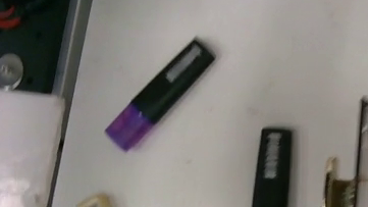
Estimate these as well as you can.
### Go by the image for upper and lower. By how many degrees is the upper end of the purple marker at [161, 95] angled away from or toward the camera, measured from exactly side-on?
Toward by 5 deg

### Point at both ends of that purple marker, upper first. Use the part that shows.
[206, 47] and [115, 143]

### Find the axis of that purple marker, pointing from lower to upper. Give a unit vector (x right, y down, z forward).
x=0.69, y=-0.72, z=-0.07

